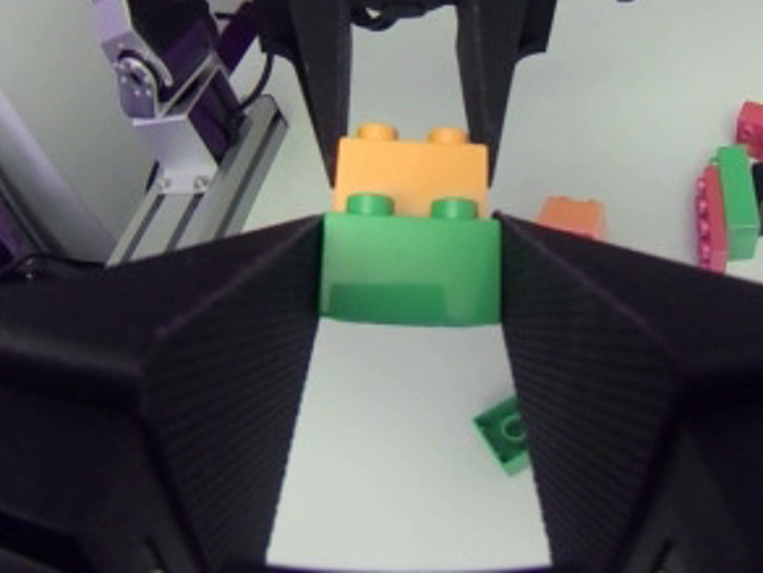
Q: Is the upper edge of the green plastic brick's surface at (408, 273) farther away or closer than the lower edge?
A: closer
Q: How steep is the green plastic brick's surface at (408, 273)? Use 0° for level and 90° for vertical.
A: 51 degrees
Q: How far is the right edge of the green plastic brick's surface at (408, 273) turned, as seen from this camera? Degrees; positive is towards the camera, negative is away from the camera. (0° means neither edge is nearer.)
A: -5
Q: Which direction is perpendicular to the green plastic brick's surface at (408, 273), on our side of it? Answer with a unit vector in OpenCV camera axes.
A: [0.04, 0.19, -0.98]
